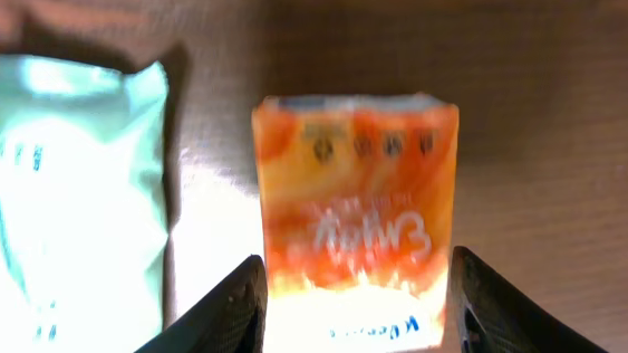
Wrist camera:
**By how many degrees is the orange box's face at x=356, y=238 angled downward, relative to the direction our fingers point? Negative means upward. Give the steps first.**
Normal (right, down, forward): x=-0.01, y=0.32, z=-0.95
Fingers: x=0.10, y=-0.48, z=0.87
Result: -10

